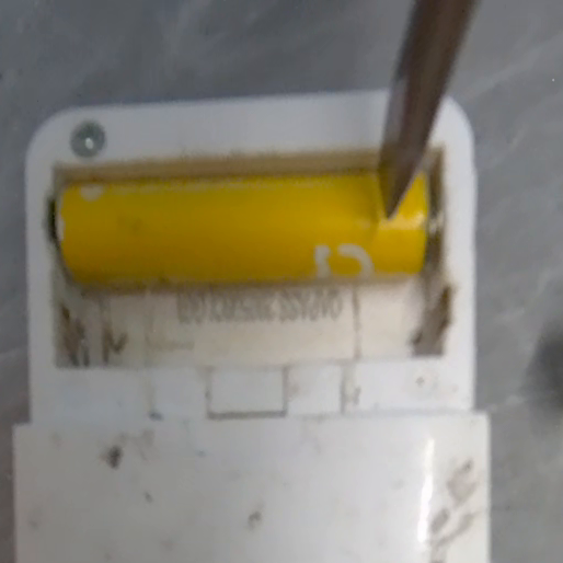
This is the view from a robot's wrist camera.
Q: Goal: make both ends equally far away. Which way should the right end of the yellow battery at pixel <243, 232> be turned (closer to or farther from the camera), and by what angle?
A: Turn it 6° farther from the camera
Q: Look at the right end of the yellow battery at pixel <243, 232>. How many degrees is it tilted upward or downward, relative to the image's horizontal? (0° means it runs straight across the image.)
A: 0°
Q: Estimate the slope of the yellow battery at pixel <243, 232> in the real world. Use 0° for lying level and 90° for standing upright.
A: 16°
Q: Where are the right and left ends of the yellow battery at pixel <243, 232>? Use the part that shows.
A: <428, 232> and <56, 231>
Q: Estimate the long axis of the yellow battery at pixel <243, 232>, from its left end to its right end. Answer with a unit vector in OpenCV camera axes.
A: (1.00, 0.01, -0.05)
